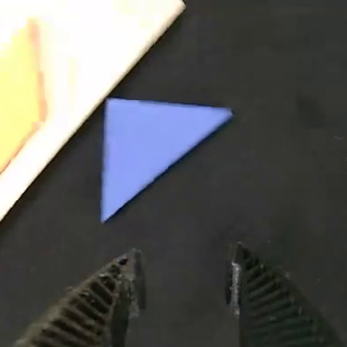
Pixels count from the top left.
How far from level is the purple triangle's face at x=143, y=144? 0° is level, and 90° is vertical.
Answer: 0°
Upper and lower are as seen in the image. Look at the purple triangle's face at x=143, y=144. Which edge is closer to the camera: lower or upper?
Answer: upper
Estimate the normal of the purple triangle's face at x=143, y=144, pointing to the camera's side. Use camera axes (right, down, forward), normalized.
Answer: x=0.17, y=0.25, z=-0.95
